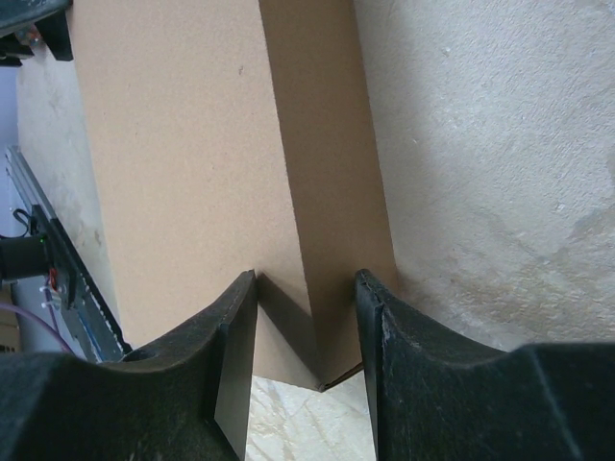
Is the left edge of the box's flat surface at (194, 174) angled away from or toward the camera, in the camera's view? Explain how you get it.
Normal (right, down, forward): x=-0.68, y=0.13, z=-0.72
Result: Away.
